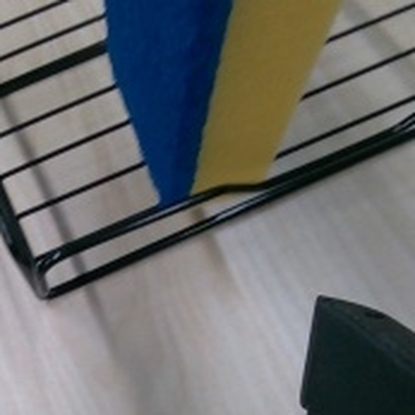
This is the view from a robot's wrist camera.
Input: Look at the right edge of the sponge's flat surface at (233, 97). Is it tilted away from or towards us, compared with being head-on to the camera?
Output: Away.
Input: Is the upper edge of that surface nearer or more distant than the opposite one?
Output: Nearer.
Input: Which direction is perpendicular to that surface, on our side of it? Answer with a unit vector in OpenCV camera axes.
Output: [0.31, 0.82, -0.48]
